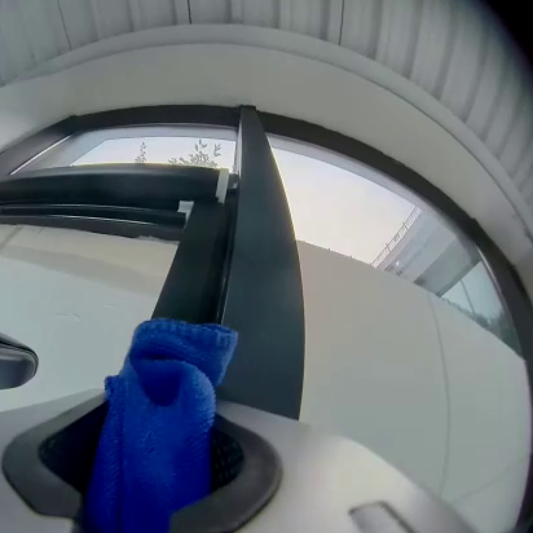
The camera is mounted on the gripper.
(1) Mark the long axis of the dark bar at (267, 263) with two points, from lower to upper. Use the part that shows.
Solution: (258, 414) and (240, 109)
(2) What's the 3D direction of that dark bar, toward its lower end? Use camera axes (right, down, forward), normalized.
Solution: (0.03, 0.74, -0.67)
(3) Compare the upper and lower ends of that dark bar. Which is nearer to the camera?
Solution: Lower
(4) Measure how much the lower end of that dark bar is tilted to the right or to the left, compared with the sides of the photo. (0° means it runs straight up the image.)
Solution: Right by 3°
